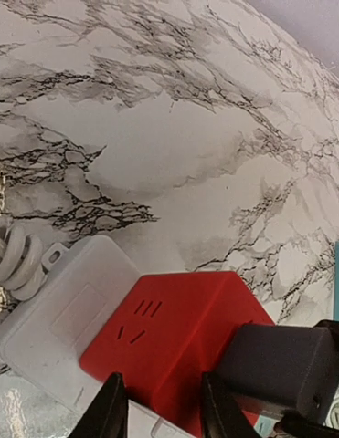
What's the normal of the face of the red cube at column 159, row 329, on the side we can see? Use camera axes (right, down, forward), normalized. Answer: (-0.58, -0.74, -0.33)
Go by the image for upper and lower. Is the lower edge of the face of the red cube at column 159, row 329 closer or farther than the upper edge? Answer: closer
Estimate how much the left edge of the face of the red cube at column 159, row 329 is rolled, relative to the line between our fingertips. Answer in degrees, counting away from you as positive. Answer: 35
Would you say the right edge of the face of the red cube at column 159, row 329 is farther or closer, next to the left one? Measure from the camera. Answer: closer
